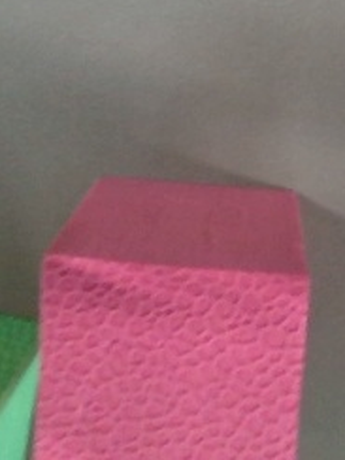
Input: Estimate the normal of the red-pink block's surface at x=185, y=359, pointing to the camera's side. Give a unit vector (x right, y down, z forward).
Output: (-0.10, 0.39, -0.91)
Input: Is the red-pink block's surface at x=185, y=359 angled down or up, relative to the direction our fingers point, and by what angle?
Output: down by 2°
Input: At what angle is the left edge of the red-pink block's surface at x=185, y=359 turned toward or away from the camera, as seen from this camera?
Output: away by 6°
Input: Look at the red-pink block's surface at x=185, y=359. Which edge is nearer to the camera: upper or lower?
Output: upper
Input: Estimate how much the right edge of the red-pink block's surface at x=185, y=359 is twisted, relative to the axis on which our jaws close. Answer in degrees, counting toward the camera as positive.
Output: 3
